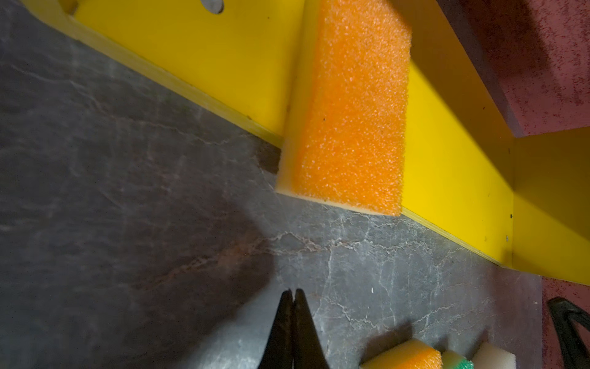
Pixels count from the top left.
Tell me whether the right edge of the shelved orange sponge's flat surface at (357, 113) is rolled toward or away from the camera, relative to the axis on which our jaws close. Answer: Away
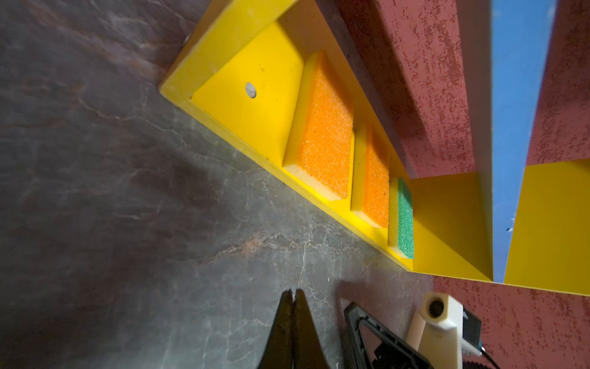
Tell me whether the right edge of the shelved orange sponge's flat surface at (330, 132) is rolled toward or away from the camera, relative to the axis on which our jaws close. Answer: Away
